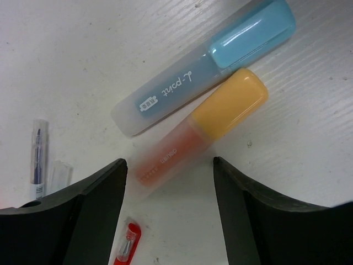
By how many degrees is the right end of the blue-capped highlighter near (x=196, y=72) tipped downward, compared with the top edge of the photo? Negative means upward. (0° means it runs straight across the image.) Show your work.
Ends: right (x=289, y=8); left (x=118, y=126)
Result: -35

